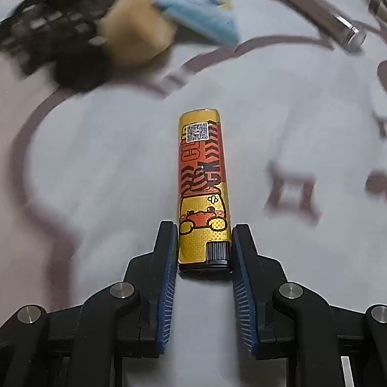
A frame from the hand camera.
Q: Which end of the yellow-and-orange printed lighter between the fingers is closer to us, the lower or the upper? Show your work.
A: Ends: upper [201, 109]; lower [205, 272]
Axis, lower to upper (right, down, forward): x=0.00, y=-0.88, z=0.47
Result: the lower end
